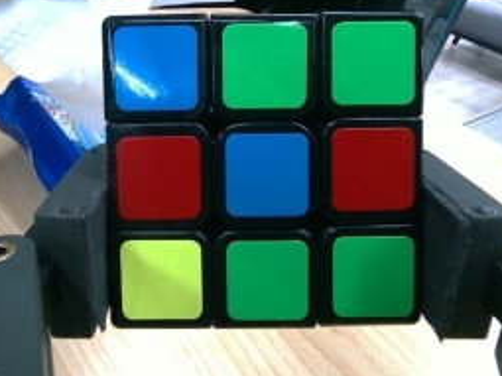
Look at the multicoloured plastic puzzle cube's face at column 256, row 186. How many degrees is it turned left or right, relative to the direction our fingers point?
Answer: 1° left.
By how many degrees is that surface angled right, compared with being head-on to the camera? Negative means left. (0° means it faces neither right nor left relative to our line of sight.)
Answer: 5
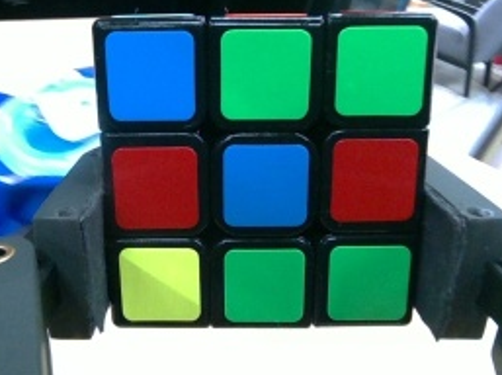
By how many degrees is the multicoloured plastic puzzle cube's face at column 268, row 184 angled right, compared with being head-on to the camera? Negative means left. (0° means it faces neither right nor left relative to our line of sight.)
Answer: 7
